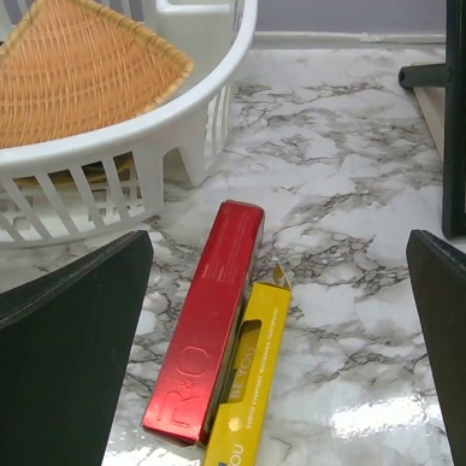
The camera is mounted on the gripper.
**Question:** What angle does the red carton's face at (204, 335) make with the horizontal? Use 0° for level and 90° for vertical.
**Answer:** 1°

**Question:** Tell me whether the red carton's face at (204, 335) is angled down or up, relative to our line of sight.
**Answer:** up

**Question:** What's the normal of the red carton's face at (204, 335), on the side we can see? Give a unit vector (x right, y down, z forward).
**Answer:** x=0.01, y=-0.46, z=-0.89

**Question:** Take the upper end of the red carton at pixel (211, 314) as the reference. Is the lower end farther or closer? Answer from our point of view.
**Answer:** closer

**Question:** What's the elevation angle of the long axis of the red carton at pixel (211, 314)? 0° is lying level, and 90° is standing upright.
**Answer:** 1°

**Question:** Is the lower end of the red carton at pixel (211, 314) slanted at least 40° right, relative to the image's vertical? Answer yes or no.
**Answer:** no

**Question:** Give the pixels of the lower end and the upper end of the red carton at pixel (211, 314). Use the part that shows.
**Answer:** (174, 442) and (244, 203)

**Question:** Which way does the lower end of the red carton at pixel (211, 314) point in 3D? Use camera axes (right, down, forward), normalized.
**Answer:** x=-0.25, y=0.86, z=-0.45

